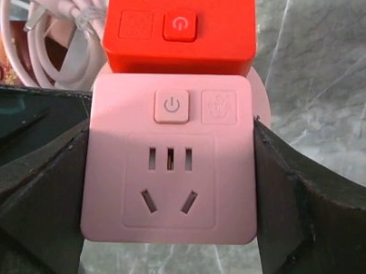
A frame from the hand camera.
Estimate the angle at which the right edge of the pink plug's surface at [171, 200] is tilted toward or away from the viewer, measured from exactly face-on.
Toward the viewer by 2 degrees.
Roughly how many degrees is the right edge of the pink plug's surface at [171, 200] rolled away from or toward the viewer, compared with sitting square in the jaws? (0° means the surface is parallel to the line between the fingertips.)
Away from the viewer by 1 degree.
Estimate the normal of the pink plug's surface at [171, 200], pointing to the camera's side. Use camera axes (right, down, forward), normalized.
[0.00, -0.12, -0.99]
